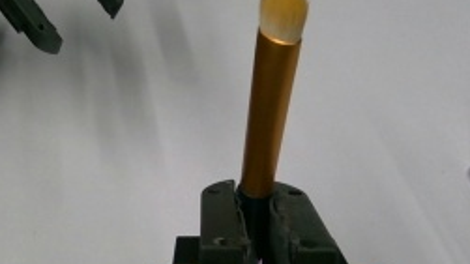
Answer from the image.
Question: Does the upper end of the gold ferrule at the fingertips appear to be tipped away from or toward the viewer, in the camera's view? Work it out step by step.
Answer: Ends: upper (279, 34); lower (256, 198)
Axis, lower to upper (right, down, forward): (0.06, -0.83, -0.55)
Result: toward the viewer

